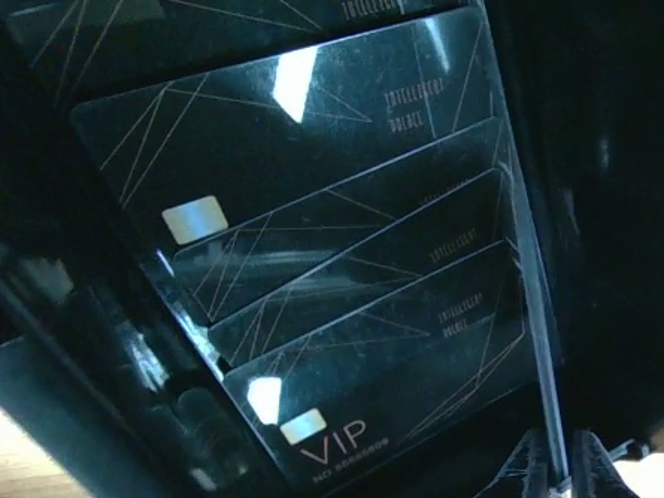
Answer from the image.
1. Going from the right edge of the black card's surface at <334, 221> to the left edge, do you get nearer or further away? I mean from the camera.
Nearer.
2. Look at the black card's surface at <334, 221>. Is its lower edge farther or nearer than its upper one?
Farther.
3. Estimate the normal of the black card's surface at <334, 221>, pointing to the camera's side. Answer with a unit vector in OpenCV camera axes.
[0.26, 0.38, -0.89]
